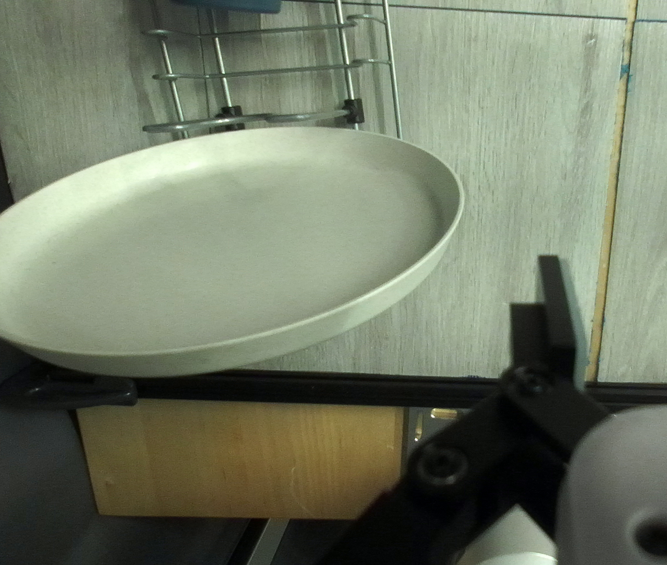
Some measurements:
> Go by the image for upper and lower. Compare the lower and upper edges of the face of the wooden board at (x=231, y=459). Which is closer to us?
the upper edge
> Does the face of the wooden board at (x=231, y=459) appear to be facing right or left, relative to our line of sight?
left
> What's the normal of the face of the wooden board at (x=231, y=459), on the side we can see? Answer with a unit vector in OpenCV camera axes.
(-0.24, 0.32, -0.92)
